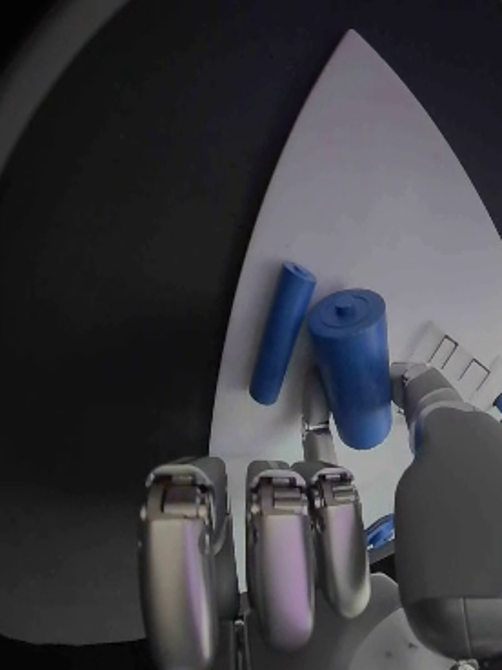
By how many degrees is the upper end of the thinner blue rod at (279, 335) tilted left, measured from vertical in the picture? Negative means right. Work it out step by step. Ends: upper (303, 268); lower (260, 403)
Result: -18
